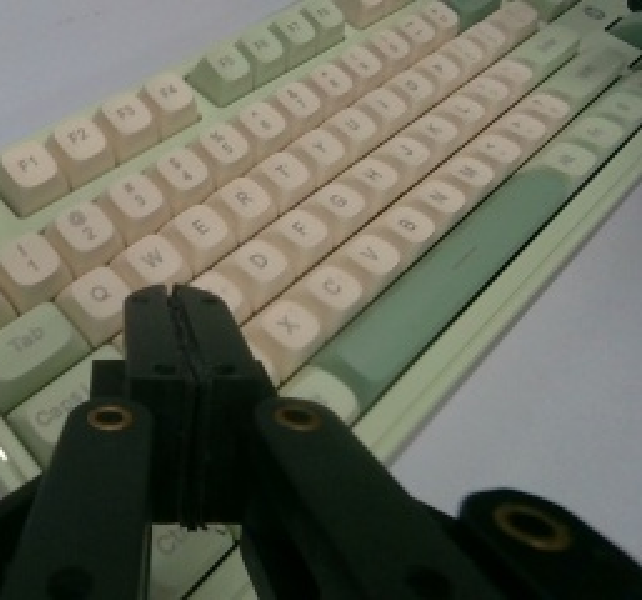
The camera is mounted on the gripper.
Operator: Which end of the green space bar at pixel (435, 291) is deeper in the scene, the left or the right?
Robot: The right end
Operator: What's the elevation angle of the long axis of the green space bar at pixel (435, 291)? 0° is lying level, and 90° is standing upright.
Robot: 0 degrees
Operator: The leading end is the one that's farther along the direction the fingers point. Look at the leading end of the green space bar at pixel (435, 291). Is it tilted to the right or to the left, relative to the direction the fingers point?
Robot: To the right
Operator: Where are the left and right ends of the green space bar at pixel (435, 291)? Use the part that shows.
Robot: (334, 390) and (557, 173)
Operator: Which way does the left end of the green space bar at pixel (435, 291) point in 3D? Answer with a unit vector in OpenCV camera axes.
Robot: x=-0.57, y=0.52, z=-0.64
